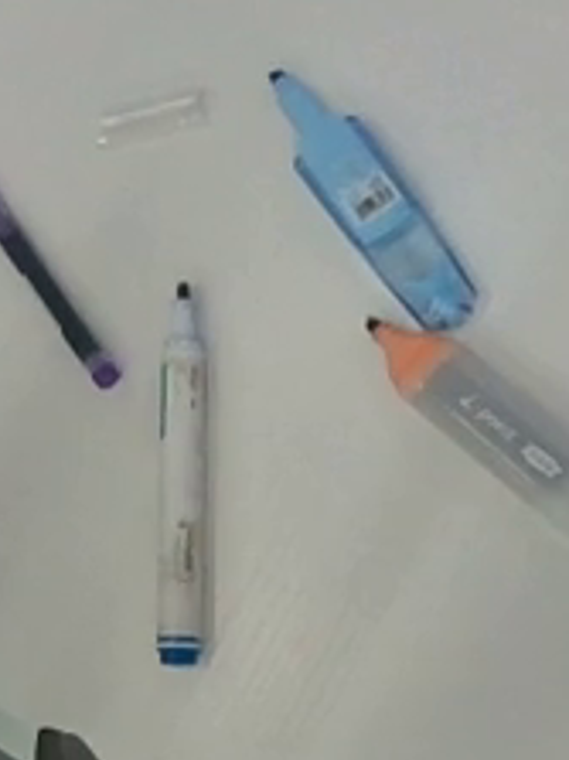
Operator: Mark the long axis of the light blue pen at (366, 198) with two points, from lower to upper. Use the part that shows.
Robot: (459, 325) and (273, 71)
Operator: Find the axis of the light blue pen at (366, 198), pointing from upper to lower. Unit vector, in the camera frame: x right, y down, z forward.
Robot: x=0.51, y=0.78, z=-0.38
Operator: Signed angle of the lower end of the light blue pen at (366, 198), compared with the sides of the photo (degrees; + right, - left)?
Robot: 36
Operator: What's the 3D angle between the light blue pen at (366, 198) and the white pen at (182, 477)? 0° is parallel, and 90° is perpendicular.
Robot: 31 deg.
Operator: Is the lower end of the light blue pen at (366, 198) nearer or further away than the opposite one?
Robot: Nearer.
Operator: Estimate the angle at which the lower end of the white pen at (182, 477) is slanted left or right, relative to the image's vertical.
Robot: Left by 1 deg.
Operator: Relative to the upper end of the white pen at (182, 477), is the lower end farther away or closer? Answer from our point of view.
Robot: Closer.
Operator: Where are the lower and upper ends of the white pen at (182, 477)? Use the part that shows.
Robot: (178, 666) and (186, 284)
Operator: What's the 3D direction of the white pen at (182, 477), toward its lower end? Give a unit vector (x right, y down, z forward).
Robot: x=0.01, y=0.96, z=-0.29
